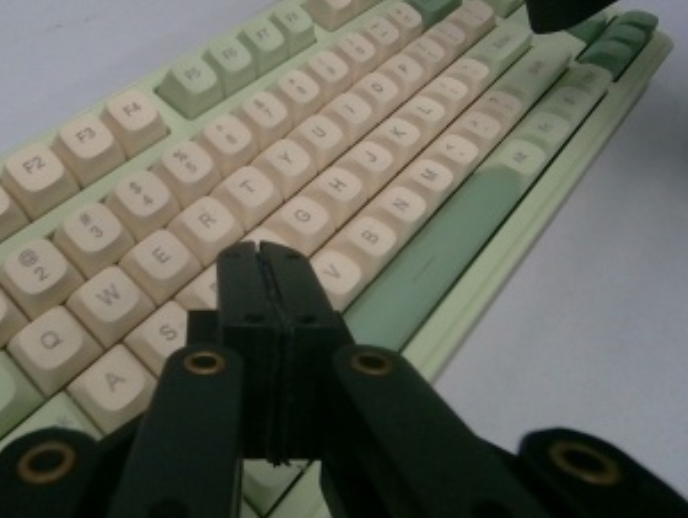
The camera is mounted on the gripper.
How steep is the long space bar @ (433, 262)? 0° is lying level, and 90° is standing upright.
0 degrees
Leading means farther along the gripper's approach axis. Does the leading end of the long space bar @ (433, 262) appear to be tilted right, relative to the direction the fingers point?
Yes
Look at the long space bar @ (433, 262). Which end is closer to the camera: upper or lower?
Lower
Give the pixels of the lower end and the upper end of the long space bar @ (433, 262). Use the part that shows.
(362, 344) and (510, 170)
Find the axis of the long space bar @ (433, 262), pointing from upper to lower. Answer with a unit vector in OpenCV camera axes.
[-0.55, 0.58, -0.60]
